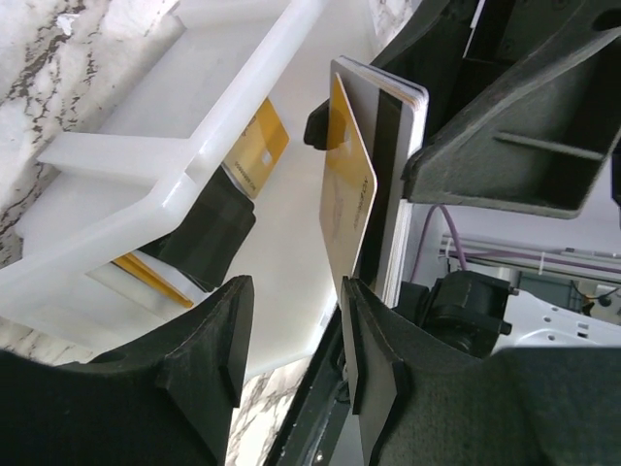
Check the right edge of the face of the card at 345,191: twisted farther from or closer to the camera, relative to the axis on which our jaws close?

closer

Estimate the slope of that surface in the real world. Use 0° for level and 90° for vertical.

46 deg

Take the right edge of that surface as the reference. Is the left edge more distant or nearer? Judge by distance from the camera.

more distant

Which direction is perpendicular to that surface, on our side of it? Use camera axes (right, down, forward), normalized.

x=-0.97, y=0.08, z=-0.22

